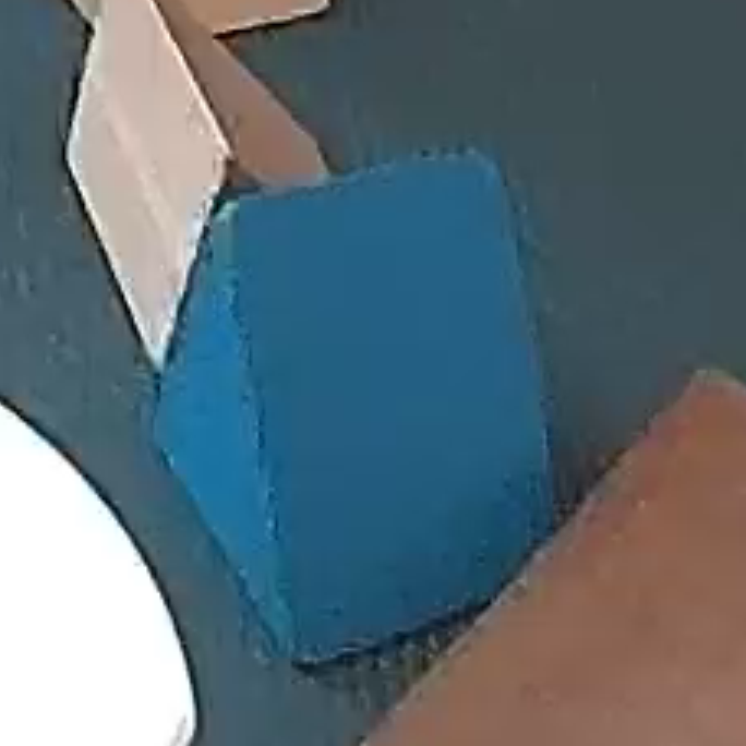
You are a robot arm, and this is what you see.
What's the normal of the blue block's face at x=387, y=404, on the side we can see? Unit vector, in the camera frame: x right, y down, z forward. x=0.55, y=-0.01, z=-0.84
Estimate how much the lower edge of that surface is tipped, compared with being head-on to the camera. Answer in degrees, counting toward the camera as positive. 0
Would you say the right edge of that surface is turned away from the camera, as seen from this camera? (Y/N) Y
